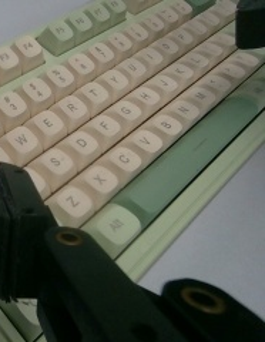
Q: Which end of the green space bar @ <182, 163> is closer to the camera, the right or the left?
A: the left end
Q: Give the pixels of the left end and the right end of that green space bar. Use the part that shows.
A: <127, 216> and <250, 98>
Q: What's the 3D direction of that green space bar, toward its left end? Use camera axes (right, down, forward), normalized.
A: (-0.51, 0.50, -0.70)
